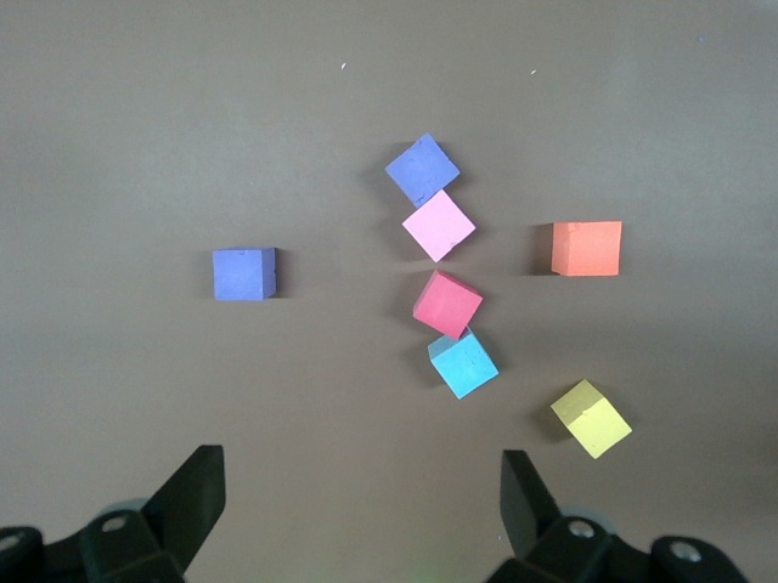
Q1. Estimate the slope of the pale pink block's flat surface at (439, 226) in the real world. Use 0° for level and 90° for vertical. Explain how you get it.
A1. Normal (right, down, forward): (-0.03, 0.16, -0.99)
Up: (-0.03, 0.16, -0.99)
Result: 0 degrees

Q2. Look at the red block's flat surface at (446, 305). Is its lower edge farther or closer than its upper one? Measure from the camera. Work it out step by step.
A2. Normal (right, down, forward): (-0.04, 0.14, -0.99)
Result: farther

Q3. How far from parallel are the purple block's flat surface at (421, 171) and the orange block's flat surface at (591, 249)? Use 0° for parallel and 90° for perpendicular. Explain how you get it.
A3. Normal (right, down, forward): (-0.05, 0.17, -0.98)
Other normal: (-0.04, 0.15, -0.99)
Result: 1 degree

